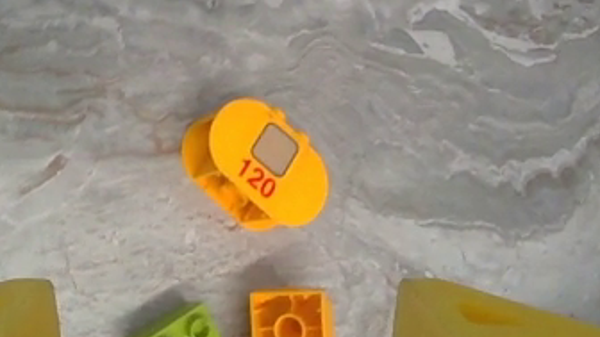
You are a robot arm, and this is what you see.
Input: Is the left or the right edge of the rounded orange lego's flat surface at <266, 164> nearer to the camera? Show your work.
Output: Normal (right, down, forward): (0.52, -0.13, -0.84)
Result: the left edge
